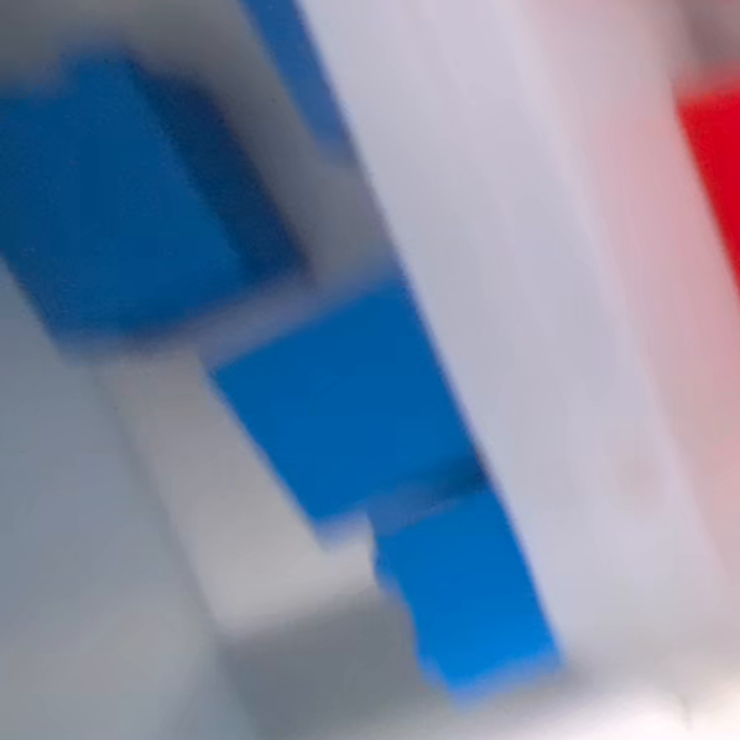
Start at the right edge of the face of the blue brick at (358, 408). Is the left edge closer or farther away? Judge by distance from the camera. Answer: Farther away.
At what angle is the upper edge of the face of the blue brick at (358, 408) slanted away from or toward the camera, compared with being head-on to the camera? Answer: 8 deg toward the camera.
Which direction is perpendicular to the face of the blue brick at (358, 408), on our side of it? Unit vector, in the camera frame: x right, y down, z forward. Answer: x=-0.50, y=0.09, z=-0.86
